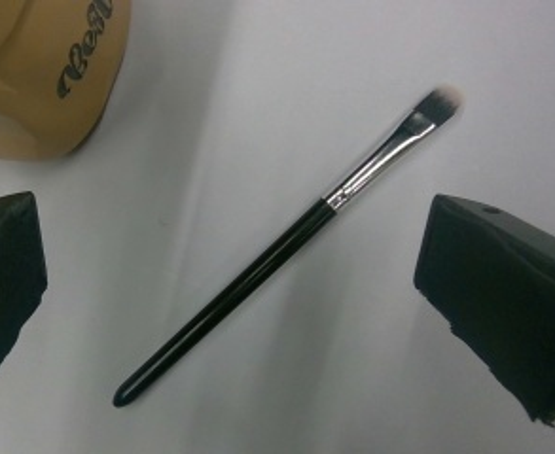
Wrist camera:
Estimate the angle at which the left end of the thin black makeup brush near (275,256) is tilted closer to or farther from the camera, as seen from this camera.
4 degrees farther from the camera
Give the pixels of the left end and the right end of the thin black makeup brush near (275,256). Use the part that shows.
(113,404) and (451,94)
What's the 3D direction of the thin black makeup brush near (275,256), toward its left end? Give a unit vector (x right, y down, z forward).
x=-0.72, y=0.69, z=0.01
